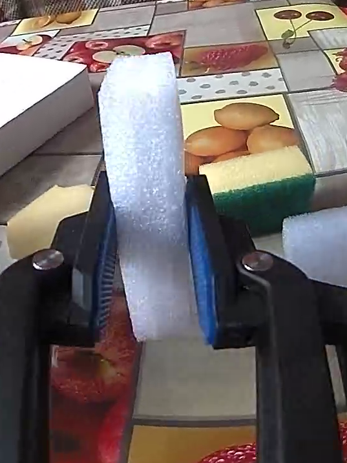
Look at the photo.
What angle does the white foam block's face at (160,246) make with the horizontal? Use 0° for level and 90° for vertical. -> 76 degrees
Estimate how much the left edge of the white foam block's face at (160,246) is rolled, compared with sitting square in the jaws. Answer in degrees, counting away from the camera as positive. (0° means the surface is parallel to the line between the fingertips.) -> 1
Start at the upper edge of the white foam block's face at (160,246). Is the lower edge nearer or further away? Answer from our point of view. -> further away
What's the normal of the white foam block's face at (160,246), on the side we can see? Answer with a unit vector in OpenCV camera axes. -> x=0.04, y=0.54, z=-0.84
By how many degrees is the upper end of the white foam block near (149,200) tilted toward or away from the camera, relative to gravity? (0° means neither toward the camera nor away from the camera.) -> away from the camera by 15 degrees
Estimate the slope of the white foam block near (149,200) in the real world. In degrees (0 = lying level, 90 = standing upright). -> 74 degrees
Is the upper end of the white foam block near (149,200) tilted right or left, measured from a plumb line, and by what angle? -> right by 6 degrees
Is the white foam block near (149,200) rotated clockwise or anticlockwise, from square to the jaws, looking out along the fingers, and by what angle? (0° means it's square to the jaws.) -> anticlockwise by 6 degrees
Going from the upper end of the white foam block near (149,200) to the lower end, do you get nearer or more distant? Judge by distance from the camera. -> more distant
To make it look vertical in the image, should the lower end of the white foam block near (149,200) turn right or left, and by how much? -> turn it left by 7 degrees
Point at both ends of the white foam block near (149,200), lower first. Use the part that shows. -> (166,343) and (133,55)
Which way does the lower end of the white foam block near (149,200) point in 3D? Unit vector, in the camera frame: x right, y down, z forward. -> x=0.08, y=0.85, z=0.51
